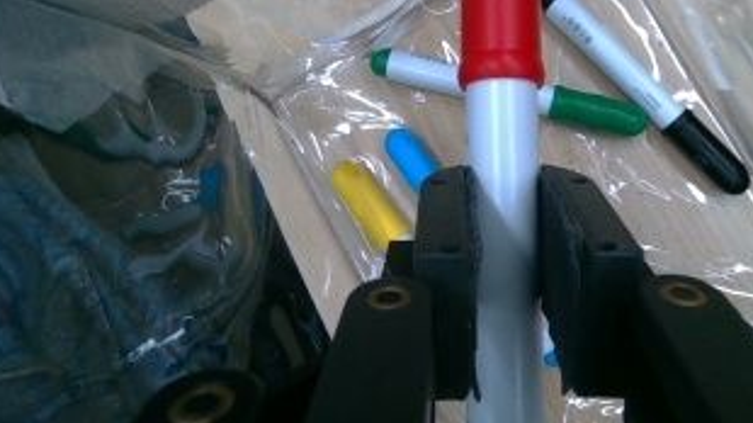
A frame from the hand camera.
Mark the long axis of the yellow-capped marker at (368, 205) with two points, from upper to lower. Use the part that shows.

(339, 164) and (397, 245)

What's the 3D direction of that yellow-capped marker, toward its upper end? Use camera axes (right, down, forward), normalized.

(-0.57, -0.81, 0.15)

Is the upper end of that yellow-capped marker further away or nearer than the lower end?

Further away.

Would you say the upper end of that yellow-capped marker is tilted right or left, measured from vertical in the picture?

Left.

